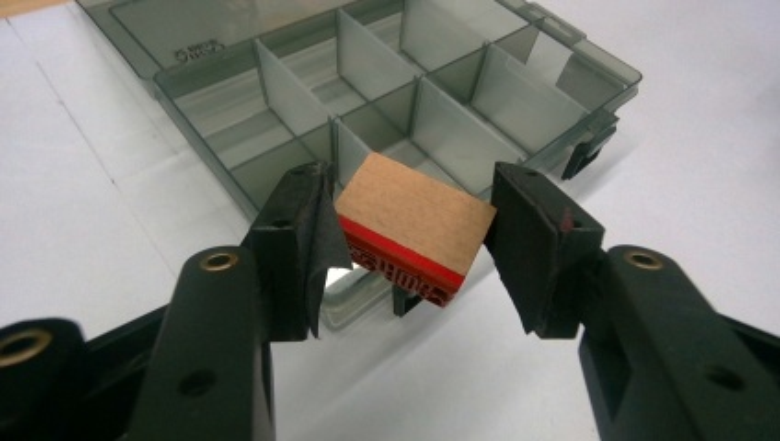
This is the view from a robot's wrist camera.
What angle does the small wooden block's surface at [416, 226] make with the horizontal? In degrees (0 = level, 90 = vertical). 7°.
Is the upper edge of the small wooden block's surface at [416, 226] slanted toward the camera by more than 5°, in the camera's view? Nope.
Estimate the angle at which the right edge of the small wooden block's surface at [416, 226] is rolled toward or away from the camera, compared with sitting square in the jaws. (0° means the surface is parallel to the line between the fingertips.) 4° away.
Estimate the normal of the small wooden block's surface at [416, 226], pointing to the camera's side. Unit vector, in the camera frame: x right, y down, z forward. (0.06, -0.43, -0.90)
